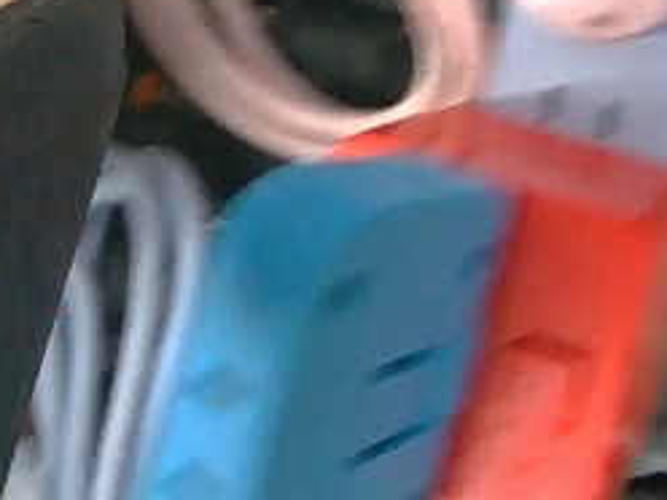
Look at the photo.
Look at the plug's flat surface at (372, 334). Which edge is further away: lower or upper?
lower
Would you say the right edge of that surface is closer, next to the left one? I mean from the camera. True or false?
false
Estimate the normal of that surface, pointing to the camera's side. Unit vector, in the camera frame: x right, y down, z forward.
x=0.76, y=0.38, z=-0.52
